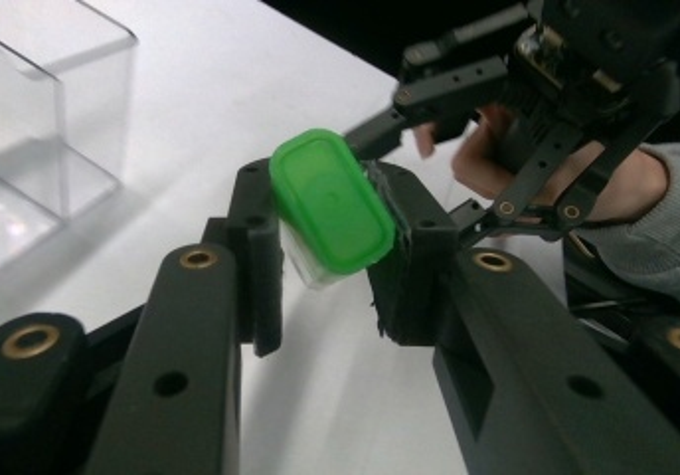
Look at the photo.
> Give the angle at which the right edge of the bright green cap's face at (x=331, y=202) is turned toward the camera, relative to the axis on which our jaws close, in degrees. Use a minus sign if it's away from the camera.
5
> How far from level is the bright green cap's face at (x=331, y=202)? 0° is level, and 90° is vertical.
40 degrees
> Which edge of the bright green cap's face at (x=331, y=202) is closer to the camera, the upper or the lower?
The lower edge
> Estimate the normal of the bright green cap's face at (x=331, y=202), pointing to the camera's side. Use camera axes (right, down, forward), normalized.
(0.01, -0.19, -0.98)
